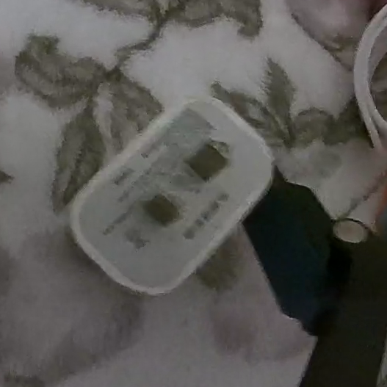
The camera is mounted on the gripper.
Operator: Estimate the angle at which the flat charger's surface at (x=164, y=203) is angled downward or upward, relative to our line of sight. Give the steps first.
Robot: Normal (right, down, forward): x=0.28, y=-0.07, z=-0.96
Result: Upward by 3 deg
